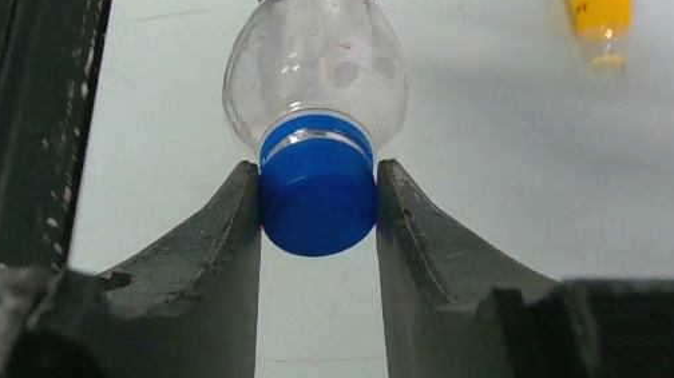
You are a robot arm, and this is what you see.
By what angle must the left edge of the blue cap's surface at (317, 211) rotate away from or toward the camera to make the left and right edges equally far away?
Turn it 1 degree away from the camera
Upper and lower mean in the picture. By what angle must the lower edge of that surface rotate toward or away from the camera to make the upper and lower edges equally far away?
Turn it 39 degrees toward the camera
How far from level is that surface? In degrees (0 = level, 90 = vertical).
49 degrees
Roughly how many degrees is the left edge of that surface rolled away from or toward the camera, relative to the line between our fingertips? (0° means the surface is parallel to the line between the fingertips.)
1 degree toward
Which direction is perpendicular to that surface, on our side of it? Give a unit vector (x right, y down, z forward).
[0.04, 0.60, -0.80]
